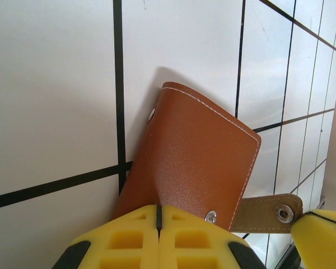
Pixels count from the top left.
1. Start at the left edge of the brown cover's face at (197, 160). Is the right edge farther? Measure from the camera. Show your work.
Normal (right, down, forward): x=0.56, y=0.10, z=-0.82
Result: Yes
